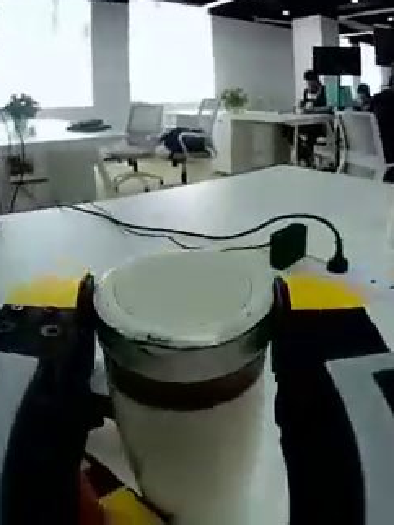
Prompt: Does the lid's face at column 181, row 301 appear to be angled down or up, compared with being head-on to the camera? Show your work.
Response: Normal (right, down, forward): x=-0.01, y=-0.82, z=-0.57
Result: Up

